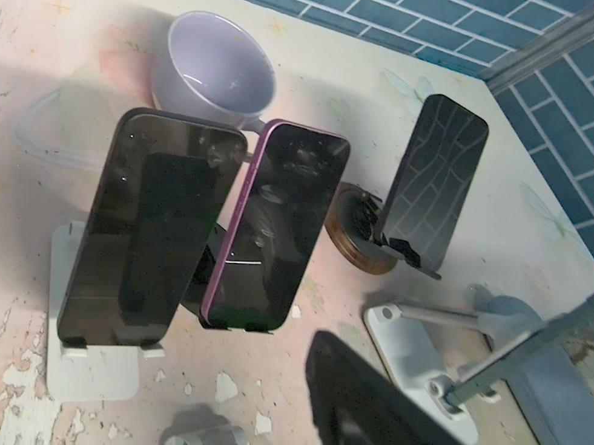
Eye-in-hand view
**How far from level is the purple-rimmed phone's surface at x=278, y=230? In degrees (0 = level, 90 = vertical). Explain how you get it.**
Normal (right, down, forward): (0.60, 0.43, -0.67)
Up: (0.65, -0.36, -0.67)
Result: 47 degrees

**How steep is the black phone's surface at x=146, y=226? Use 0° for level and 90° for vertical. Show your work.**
Normal (right, down, forward): (0.53, 0.59, -0.61)
Up: (0.65, -0.36, -0.67)
Result: 58 degrees

